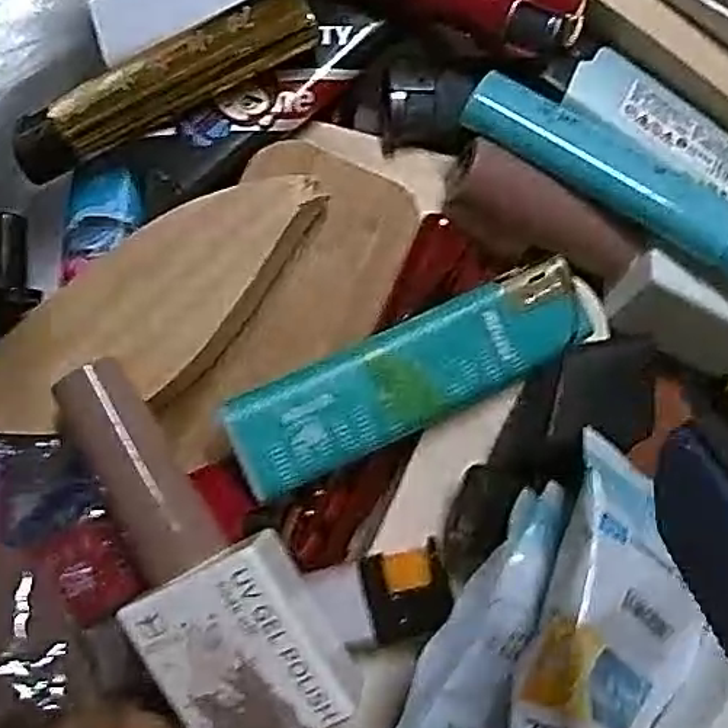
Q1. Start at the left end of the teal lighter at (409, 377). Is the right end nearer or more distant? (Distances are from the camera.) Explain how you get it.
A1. Ends: right (579, 288); left (236, 458)
Axis, left to right (right, down, forward): x=0.88, y=-0.42, z=0.21
Result: more distant

